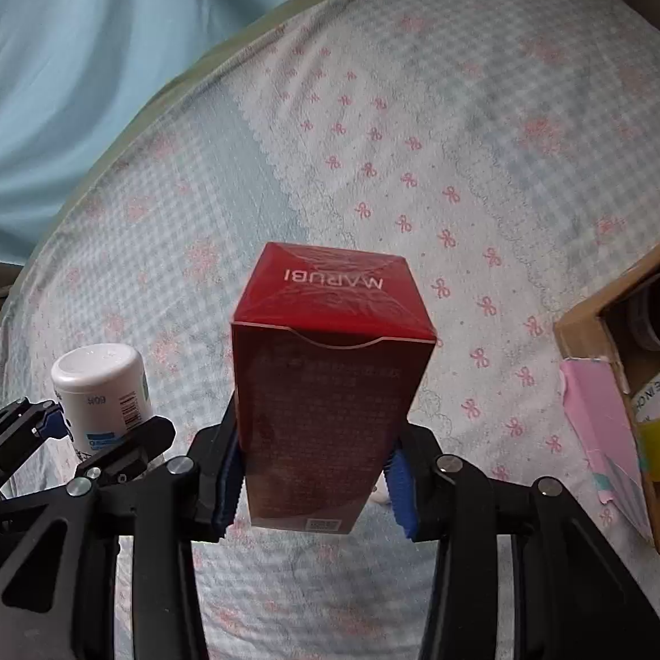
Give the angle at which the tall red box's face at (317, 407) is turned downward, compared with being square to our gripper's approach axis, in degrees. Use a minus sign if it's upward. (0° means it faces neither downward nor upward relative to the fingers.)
14
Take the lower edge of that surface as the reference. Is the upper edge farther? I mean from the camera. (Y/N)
N
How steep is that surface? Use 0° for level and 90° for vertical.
40°
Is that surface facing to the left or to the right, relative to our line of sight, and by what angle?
Left by 5°
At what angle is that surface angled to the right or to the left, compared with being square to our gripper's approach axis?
Left by 5°
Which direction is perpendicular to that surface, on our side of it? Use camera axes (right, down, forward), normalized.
x=-0.03, y=0.53, z=-0.85
